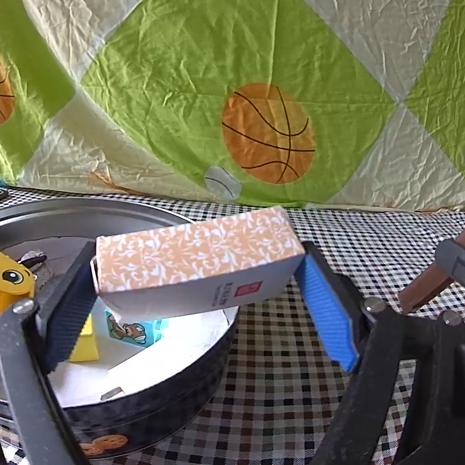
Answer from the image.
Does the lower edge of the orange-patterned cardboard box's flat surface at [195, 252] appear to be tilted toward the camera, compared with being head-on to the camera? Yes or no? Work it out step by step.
Normal (right, down, forward): x=0.12, y=-0.56, z=-0.82
Result: yes
